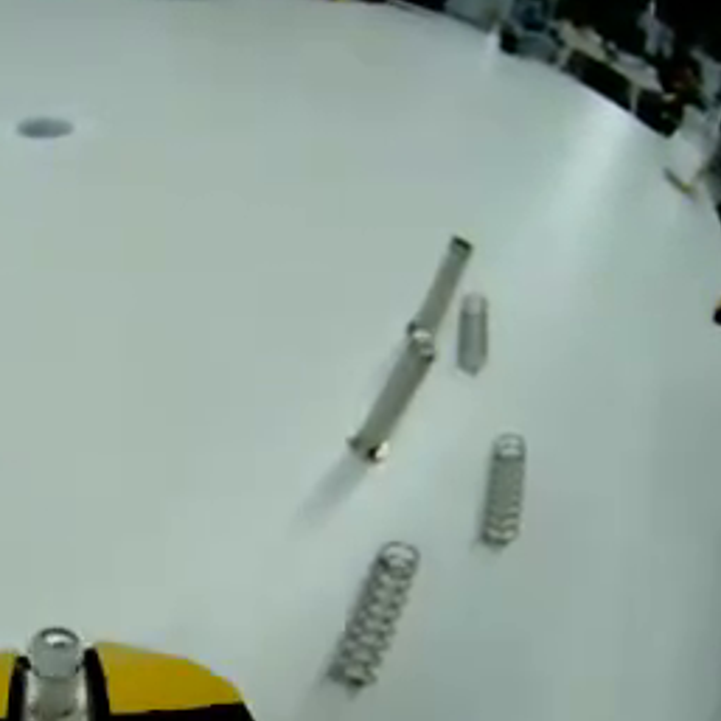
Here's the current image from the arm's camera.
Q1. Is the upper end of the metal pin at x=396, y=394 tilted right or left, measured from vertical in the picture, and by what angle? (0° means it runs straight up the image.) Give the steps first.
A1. Ends: upper x=428, y=332; lower x=361, y=455
Result: 29 deg right

